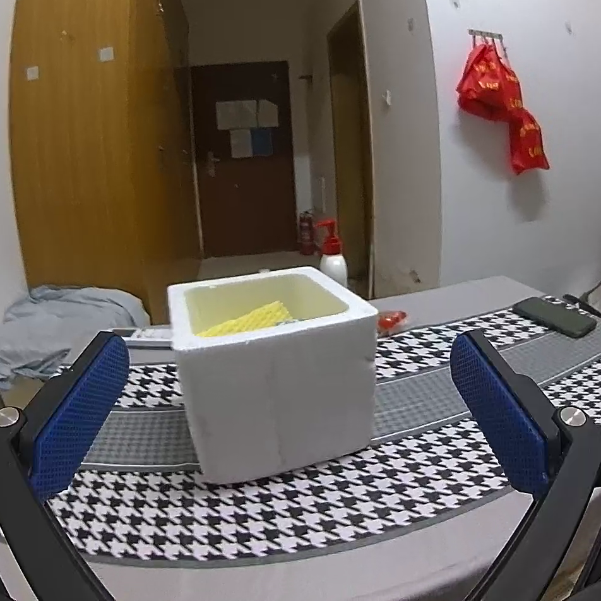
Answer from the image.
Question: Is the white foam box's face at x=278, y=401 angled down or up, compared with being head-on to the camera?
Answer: down

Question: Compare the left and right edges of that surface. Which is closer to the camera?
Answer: the left edge

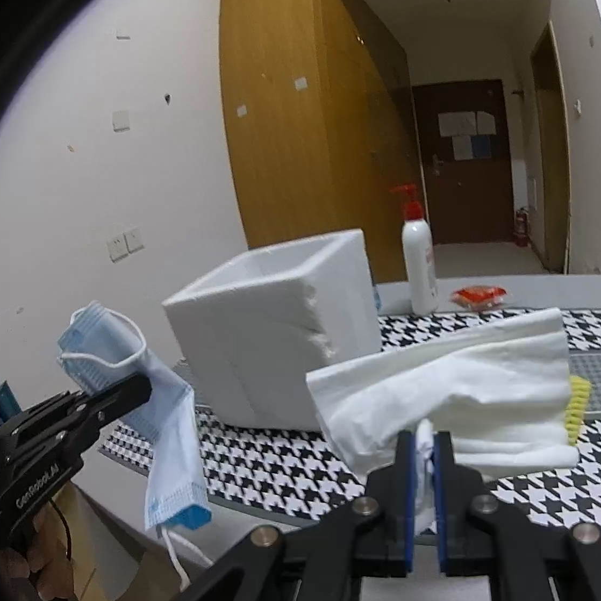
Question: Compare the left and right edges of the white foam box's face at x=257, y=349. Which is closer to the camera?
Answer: the right edge

